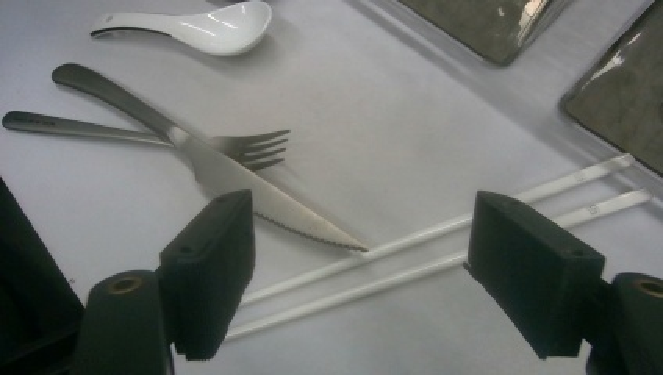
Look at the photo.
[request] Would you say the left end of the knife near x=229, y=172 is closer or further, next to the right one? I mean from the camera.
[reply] further
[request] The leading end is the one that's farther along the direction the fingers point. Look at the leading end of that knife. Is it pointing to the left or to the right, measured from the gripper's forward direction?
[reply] to the left
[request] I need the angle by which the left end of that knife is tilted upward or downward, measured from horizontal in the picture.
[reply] upward by 34 degrees
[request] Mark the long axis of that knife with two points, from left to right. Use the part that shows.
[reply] x=62, y=60 and x=359, y=259
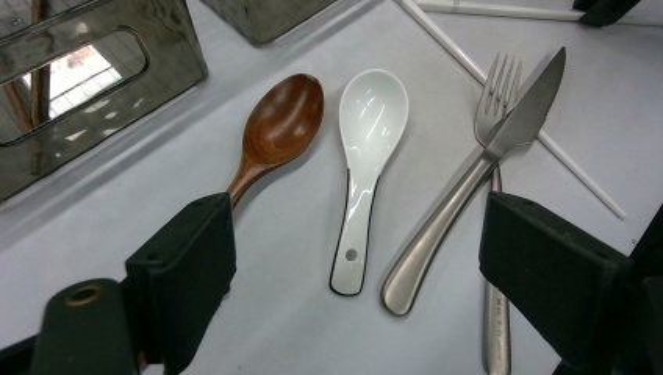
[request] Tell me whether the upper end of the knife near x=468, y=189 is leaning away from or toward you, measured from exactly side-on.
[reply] away from me
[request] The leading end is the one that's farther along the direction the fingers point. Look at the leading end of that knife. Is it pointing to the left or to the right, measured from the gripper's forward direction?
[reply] to the right
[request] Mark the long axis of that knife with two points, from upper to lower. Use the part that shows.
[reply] x=576, y=53 and x=378, y=302
